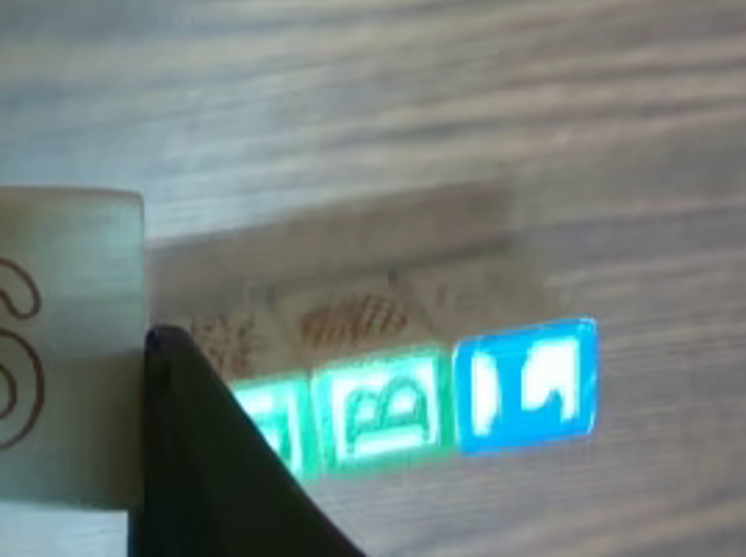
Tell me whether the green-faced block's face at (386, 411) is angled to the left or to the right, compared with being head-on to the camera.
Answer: Right
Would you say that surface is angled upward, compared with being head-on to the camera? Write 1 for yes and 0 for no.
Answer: 0
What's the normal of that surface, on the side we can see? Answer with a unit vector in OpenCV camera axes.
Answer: x=0.37, y=0.52, z=-0.77
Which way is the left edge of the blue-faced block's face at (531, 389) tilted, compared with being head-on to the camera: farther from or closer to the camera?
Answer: Closer
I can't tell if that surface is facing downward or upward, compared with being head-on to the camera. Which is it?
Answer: Down
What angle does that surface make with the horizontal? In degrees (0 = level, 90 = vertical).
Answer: 2°
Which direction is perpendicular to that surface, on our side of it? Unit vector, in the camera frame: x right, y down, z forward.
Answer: x=0.36, y=0.50, z=-0.78
